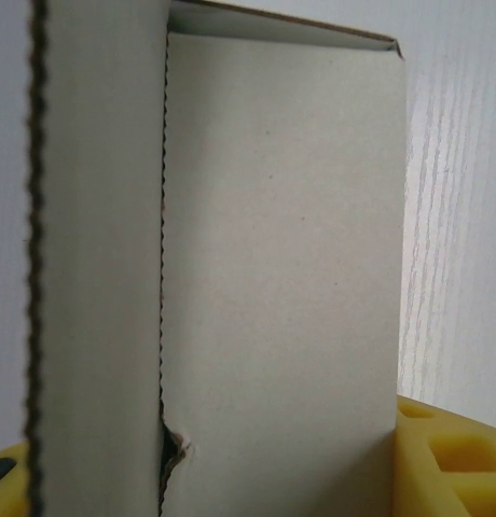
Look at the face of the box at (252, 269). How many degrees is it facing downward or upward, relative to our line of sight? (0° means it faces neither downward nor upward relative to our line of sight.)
down by 3°

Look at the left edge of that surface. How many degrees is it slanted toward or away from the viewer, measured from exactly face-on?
toward by 5°

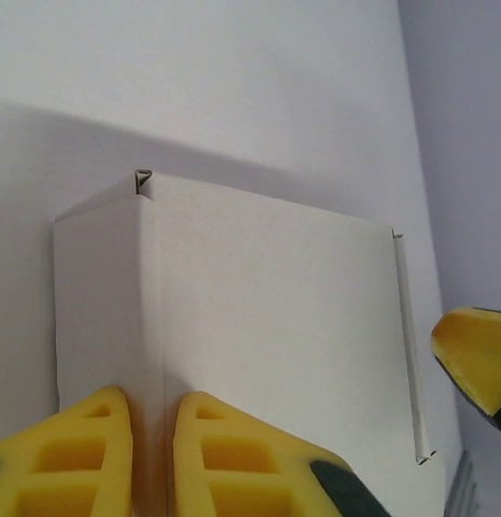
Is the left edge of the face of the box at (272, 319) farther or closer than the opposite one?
closer

